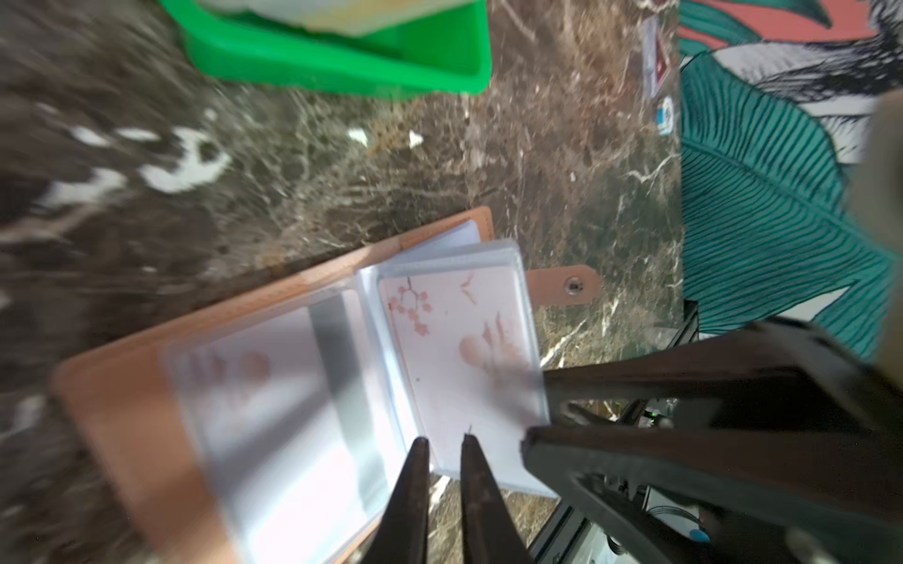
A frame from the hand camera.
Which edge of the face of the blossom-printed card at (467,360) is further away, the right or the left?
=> The left edge.
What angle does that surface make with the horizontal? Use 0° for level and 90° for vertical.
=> 69°.
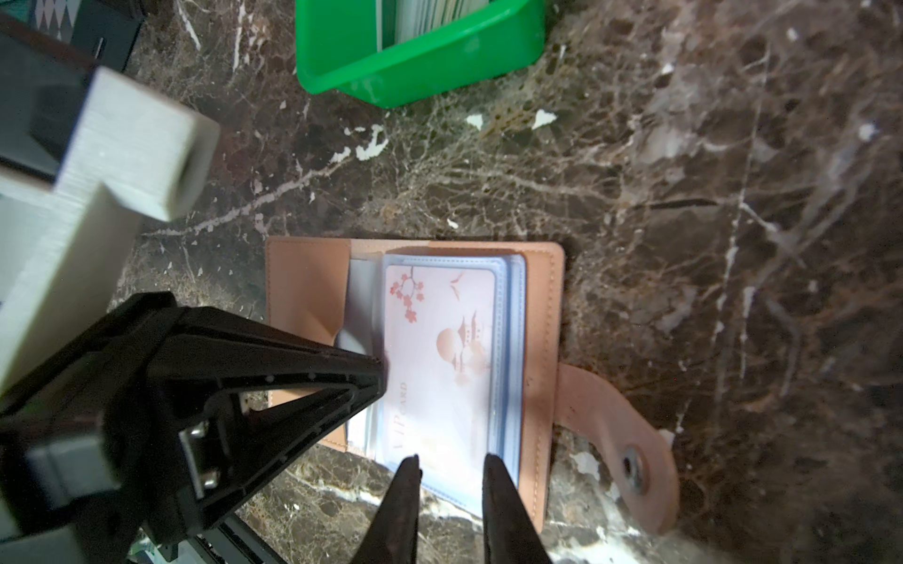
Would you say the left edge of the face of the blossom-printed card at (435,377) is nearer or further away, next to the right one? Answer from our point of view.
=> Further away.
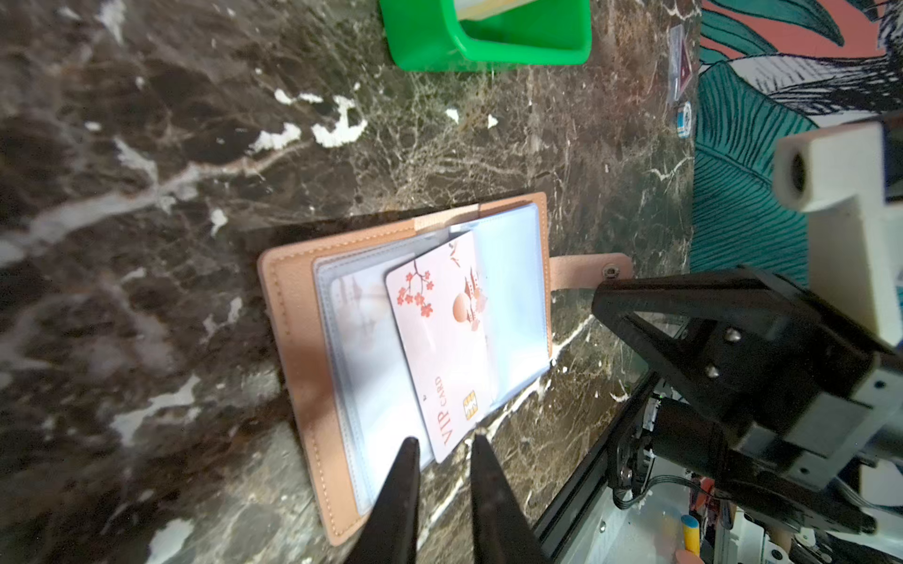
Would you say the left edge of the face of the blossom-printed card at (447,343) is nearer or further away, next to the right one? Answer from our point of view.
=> Nearer.
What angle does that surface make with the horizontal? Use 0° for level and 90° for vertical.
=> 0°.
